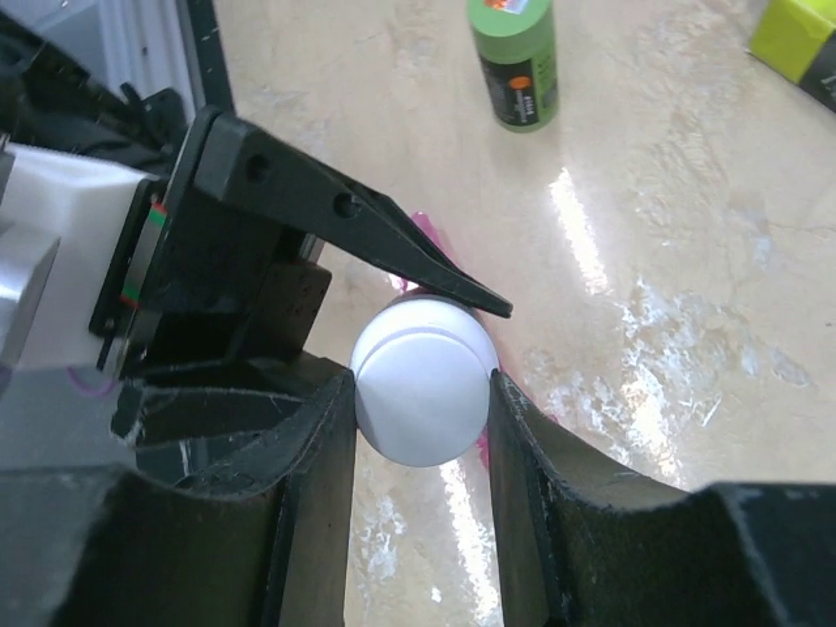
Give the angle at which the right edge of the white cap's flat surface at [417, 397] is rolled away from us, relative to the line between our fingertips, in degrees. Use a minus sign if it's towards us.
2

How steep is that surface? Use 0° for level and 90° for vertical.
30 deg.

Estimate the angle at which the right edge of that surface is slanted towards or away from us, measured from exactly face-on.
1 deg away.

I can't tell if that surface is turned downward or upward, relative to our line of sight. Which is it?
Down.

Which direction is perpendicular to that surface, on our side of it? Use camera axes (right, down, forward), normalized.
x=0.01, y=0.22, z=-0.98

